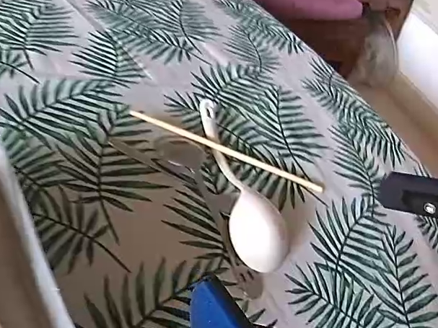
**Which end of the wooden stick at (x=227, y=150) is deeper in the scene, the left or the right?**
The right end.

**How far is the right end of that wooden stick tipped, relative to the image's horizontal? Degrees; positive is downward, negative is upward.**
22

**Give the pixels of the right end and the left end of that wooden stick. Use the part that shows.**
(x=323, y=192) and (x=129, y=112)

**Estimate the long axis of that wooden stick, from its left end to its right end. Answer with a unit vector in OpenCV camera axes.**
[0.91, 0.36, 0.19]

